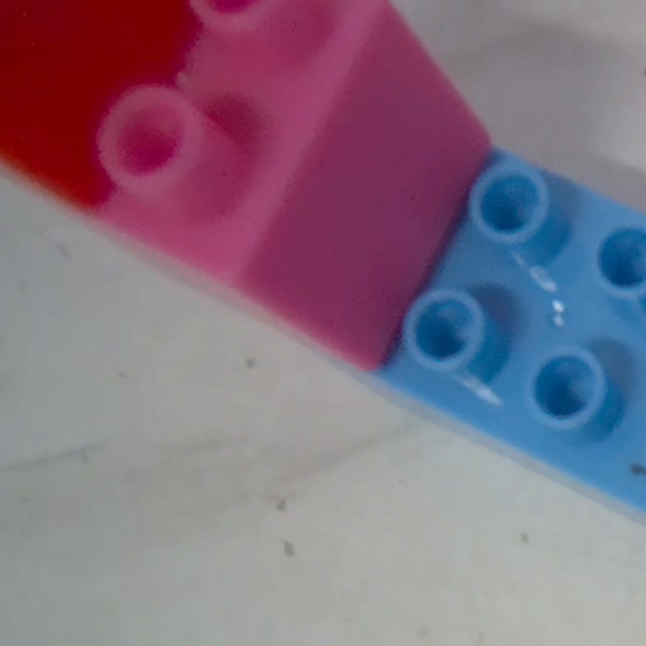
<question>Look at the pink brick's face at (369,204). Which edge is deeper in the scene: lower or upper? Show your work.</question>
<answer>Normal (right, down, forward): (0.64, 0.28, -0.72)
Result: lower</answer>
